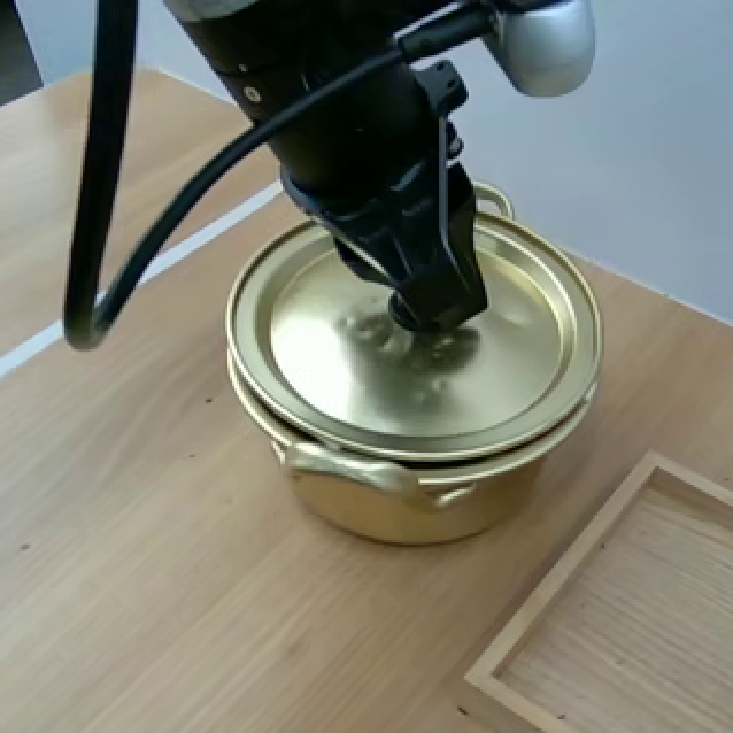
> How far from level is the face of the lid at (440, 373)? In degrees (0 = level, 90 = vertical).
2 degrees
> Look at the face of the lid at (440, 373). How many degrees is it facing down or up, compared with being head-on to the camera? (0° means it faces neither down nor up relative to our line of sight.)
Up by 47 degrees
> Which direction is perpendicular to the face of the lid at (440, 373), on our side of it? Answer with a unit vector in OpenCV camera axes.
[0.00, -0.74, -0.68]
